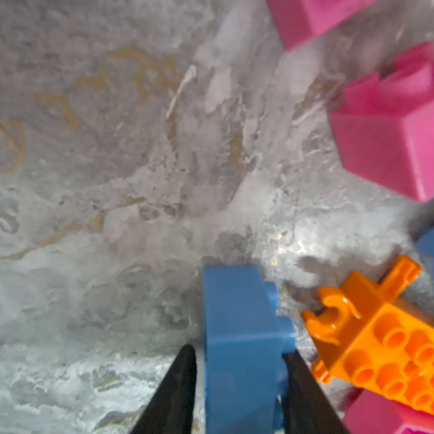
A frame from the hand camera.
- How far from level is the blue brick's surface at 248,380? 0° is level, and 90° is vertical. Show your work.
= Normal (right, down, forward): (0.06, 0.34, -0.94)
Up: (0.07, 0.37, -0.93)
Result: 2 degrees
